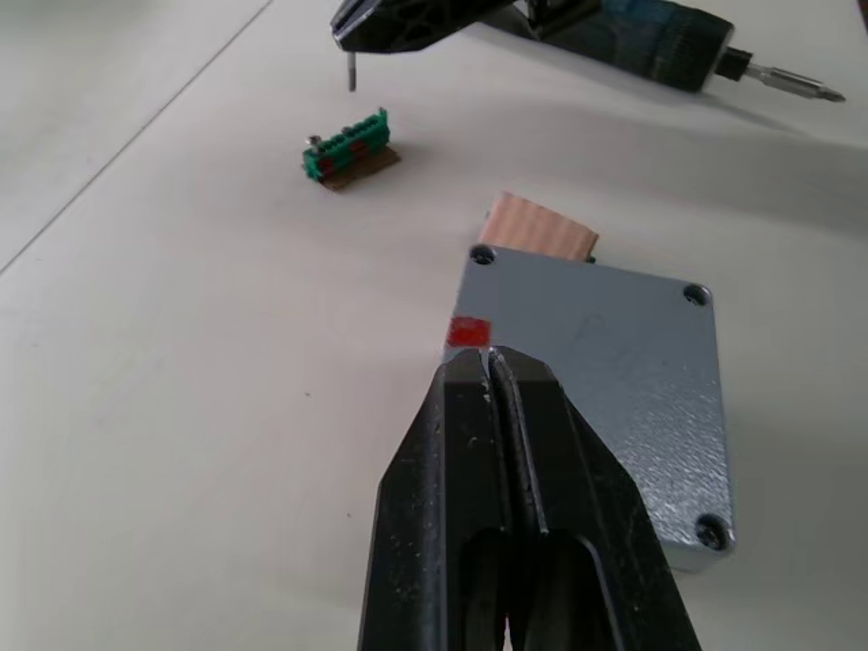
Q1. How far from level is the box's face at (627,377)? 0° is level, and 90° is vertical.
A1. 2°.

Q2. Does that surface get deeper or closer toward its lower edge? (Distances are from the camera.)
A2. Closer.

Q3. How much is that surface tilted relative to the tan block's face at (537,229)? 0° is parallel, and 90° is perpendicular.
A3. 45°.

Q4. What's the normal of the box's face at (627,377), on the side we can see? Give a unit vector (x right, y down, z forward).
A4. (0.05, -0.56, -0.83)

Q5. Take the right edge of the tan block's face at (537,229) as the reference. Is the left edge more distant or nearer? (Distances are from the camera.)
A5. More distant.

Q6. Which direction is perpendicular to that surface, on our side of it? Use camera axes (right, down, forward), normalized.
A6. (-0.36, 0.07, -0.93)

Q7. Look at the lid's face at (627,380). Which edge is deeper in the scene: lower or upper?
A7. Upper.

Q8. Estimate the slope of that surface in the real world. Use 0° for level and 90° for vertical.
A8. 2°.

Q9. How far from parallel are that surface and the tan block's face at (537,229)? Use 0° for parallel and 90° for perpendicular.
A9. 45°.

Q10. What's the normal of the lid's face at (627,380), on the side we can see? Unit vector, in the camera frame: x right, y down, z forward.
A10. (0.05, -0.56, -0.83)

